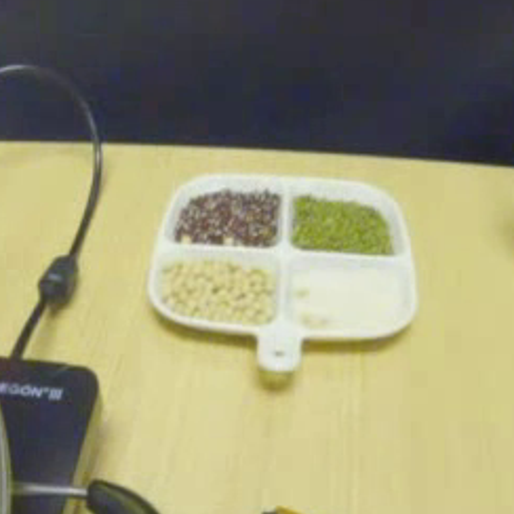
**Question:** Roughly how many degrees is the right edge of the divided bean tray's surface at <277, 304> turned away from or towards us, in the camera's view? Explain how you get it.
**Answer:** Normal (right, down, forward): x=0.06, y=-0.73, z=-0.68
Result: Away from us by 7 degrees.

